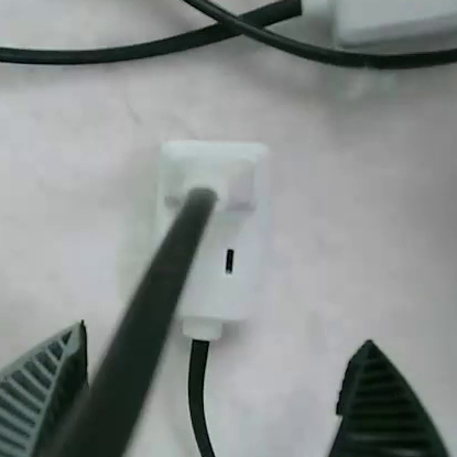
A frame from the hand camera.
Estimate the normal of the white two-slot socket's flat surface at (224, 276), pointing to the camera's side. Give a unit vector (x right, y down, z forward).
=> (0.07, 0.17, -0.98)
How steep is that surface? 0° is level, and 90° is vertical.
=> 4°
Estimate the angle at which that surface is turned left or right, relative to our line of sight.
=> right by 3°
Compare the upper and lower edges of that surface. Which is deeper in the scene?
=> the lower edge
